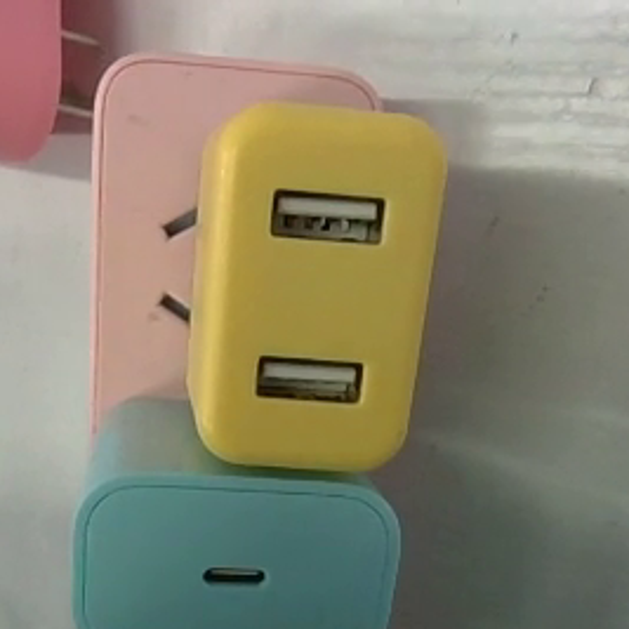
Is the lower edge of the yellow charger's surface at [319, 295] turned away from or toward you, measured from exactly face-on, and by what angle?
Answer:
3° away
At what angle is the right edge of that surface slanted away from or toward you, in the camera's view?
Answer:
5° away
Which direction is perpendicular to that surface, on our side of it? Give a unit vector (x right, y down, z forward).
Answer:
(0.09, 0.08, -0.99)
